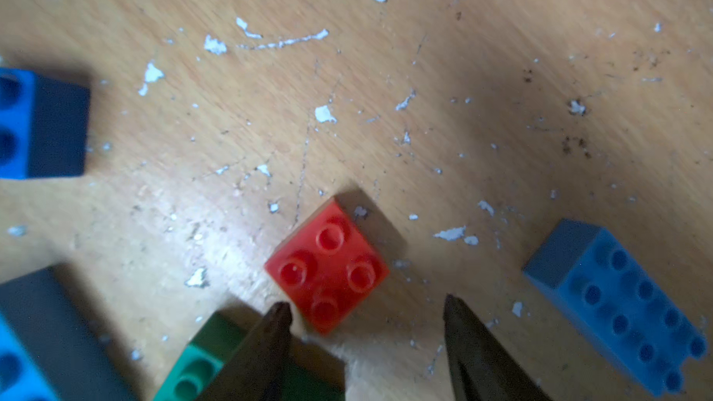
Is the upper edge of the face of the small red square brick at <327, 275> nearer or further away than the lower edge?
Nearer.
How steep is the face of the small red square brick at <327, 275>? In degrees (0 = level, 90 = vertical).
4°.
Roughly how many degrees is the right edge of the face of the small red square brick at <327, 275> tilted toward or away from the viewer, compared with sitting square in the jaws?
5° away.
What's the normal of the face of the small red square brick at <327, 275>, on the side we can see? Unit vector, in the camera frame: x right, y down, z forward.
(0.06, 0.07, -1.00)
